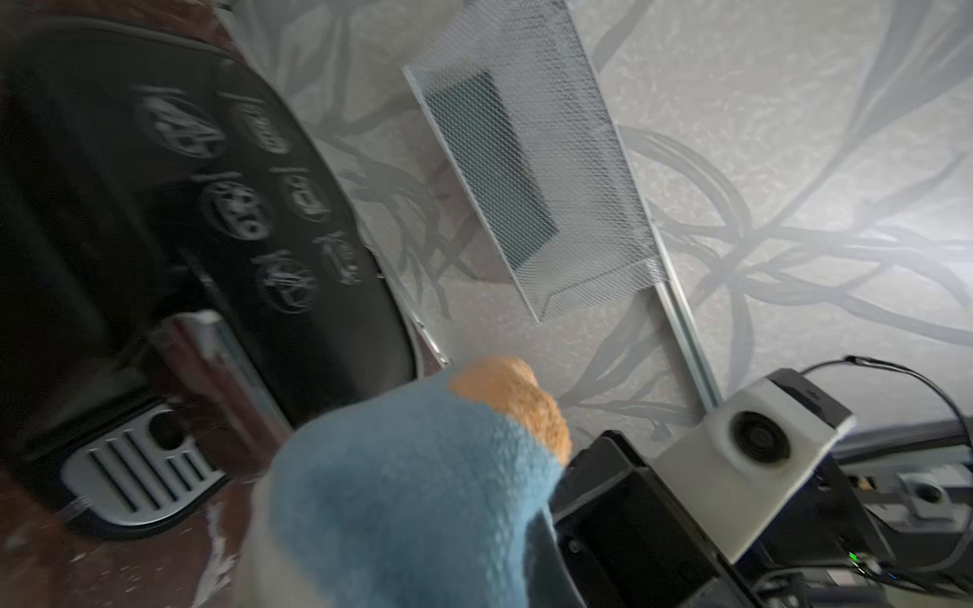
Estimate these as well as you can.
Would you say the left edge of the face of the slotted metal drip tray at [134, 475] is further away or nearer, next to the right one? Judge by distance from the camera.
nearer

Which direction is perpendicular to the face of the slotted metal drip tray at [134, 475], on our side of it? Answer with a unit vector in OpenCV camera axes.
[0.82, -0.34, -0.46]

